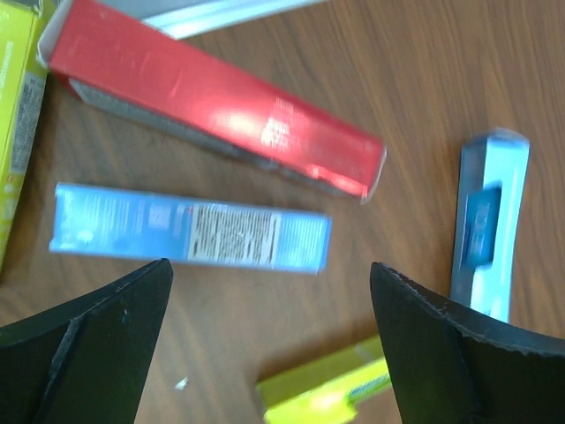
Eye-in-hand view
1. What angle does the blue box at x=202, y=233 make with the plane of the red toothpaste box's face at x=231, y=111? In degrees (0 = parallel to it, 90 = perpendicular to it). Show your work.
Ends: right x=329, y=247; left x=51, y=216
Axis, left to right (right, down, forward): [0.96, 0.13, 0.26]
Other normal: [0.23, 0.11, -0.97]
Result: 1 degree
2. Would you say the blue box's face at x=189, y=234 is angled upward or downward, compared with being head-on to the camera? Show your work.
Normal (right, down, forward): [0.25, 0.08, -0.96]
Result: down
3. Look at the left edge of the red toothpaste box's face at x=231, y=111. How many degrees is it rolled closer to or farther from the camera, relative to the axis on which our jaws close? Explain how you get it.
Normal (right, down, forward): [0.23, 0.11, -0.97]
Line between the fingertips: [1.00, 0.00, 0.00]
Result: 13 degrees closer
